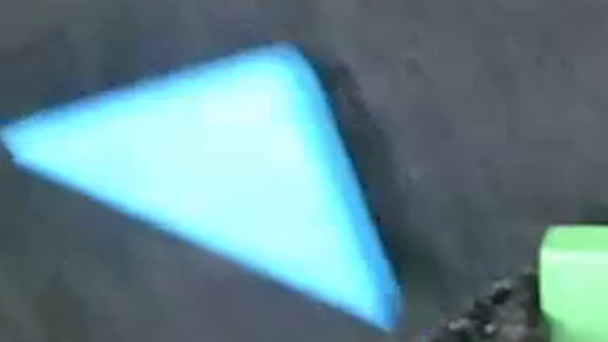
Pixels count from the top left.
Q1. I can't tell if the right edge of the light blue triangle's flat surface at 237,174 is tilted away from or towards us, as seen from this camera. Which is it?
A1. Towards us.

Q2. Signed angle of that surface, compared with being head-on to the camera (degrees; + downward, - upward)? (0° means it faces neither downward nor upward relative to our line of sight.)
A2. 26

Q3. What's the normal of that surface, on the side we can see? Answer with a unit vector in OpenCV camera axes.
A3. x=-0.31, y=0.41, z=-0.86

